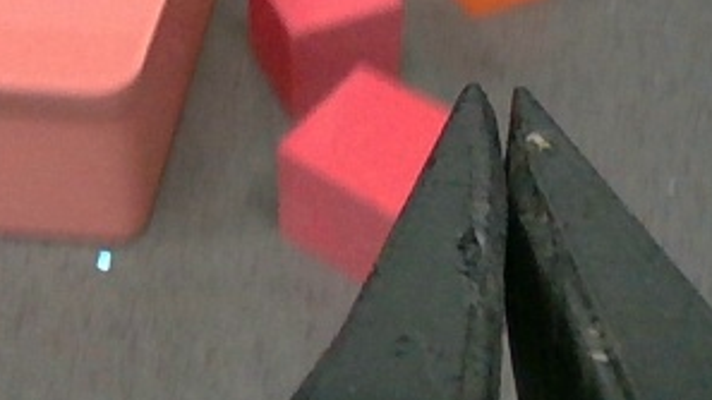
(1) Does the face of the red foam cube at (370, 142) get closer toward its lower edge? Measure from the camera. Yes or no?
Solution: Yes.
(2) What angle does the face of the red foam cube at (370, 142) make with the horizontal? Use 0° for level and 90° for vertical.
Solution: 2 degrees.
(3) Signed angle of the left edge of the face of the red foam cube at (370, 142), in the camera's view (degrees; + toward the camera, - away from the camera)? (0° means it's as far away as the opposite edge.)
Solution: 3
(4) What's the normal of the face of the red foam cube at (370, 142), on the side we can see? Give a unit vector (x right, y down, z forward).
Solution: [0.03, -0.61, -0.79]
